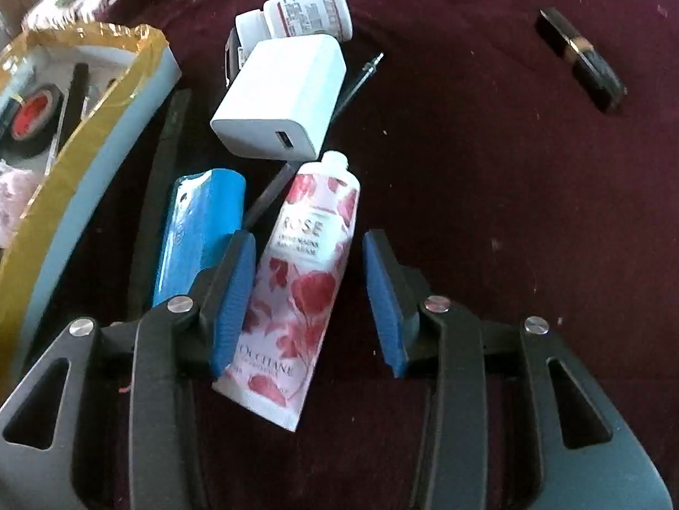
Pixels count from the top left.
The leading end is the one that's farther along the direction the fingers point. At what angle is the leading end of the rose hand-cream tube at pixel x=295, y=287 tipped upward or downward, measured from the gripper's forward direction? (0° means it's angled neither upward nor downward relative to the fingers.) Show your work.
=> Ends: upper x=336, y=152; lower x=252, y=420
Axis, lower to upper (right, down, forward): [0.27, -0.96, 0.06]
Fingers: [-0.09, -0.52, 0.85]
Result: Up by 56°
